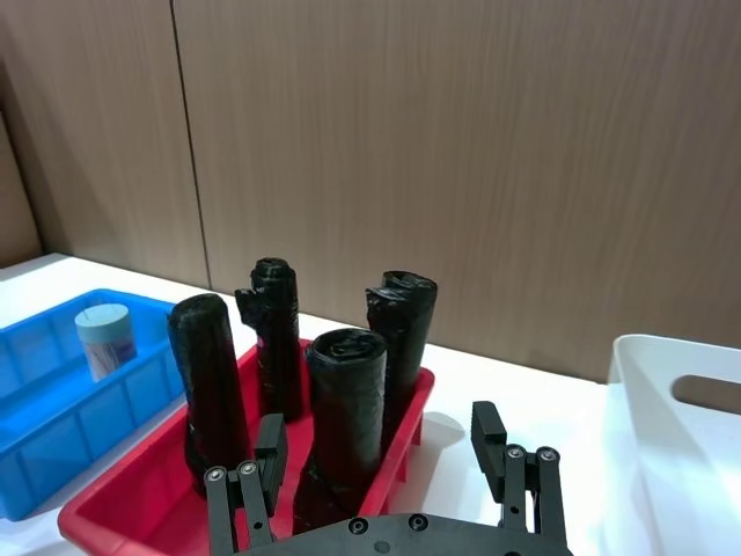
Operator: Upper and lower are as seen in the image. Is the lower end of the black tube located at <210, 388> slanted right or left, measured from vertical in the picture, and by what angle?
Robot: 9° right
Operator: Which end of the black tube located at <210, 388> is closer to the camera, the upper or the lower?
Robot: The upper end
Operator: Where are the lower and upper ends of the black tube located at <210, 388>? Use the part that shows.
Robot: <226, 487> and <196, 295>
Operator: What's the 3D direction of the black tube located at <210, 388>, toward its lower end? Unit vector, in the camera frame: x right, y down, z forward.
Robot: (0.01, 0.94, 0.35)
